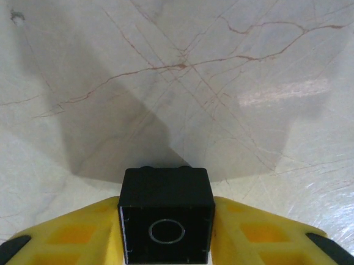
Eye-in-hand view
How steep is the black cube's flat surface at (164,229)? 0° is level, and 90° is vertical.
6 degrees

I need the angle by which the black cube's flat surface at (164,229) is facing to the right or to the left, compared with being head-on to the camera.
1 degree right

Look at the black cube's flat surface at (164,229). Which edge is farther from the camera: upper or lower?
lower

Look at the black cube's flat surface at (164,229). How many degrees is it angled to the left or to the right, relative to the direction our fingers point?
1 degree right

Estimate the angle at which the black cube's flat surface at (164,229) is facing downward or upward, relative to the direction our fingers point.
6 degrees up

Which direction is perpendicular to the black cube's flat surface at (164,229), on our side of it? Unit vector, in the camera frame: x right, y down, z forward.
x=0.06, y=0.40, z=-0.92

